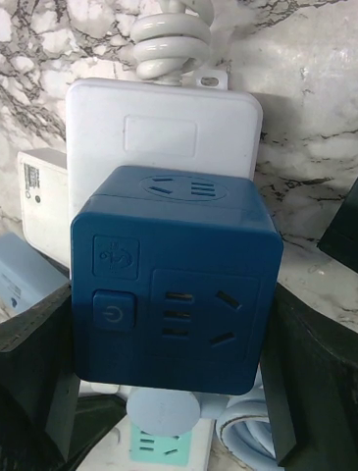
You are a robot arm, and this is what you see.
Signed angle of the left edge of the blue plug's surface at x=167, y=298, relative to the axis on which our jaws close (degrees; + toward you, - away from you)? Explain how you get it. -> Normal (right, down, forward): x=-0.05, y=0.32, z=-0.95
Line between the fingertips: x=1.00, y=-0.02, z=-0.04
Result: -1
